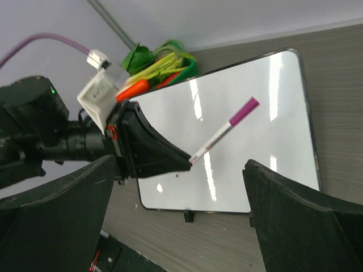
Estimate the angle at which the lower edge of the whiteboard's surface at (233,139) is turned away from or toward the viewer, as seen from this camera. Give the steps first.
Normal (right, down, forward): (-0.52, 0.11, -0.85)
Result: 8 degrees away from the viewer.
